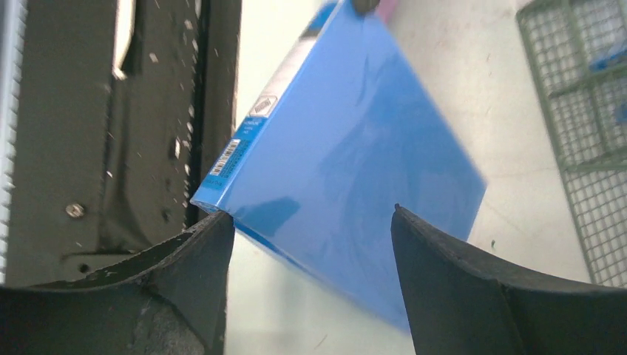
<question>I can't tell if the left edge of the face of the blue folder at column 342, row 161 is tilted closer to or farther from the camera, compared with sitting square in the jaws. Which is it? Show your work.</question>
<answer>Normal (right, down, forward): x=0.64, y=0.01, z=-0.76
Line between the fingertips: x=1.00, y=0.00, z=0.00
Result: closer</answer>
